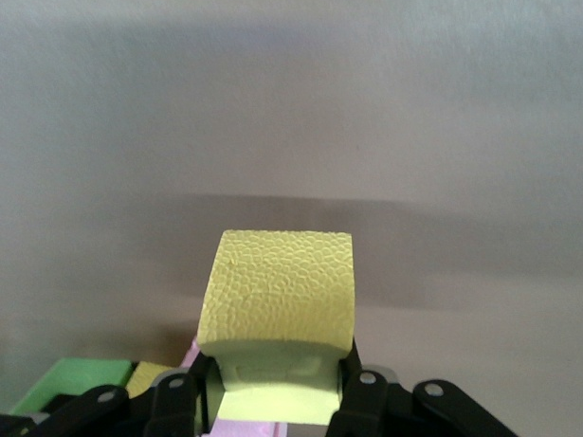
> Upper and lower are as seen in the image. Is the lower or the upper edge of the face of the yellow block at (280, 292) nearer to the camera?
Lower.
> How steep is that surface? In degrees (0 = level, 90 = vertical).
75 deg.
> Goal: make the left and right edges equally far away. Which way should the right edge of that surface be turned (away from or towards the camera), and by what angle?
Turn it 4 deg away from the camera.
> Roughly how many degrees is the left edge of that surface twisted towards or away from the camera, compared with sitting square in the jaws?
0 deg.
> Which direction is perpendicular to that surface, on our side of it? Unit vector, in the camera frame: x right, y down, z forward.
[-0.04, -0.74, -0.67]
